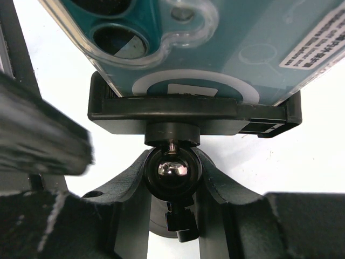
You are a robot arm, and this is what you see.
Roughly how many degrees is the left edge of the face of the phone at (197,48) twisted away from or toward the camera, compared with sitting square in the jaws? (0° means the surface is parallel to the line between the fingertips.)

2° away from the camera

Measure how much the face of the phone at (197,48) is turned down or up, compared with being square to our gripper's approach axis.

19° down

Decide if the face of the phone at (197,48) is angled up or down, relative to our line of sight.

down

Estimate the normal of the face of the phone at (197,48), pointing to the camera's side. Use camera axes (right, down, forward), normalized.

x=-0.04, y=0.94, z=-0.34

